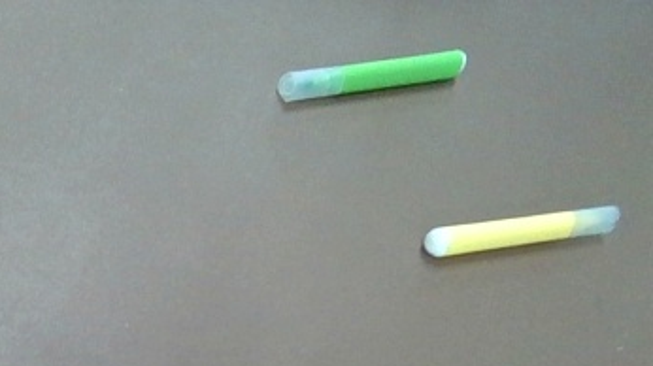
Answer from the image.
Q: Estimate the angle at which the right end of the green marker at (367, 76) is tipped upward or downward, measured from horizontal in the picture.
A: up by 7°
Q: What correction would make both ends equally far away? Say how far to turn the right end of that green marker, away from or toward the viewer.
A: turn it toward the viewer by 42°
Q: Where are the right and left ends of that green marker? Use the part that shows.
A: (464, 64) and (278, 88)
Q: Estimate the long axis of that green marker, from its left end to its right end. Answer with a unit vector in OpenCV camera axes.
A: [0.77, -0.09, 0.63]
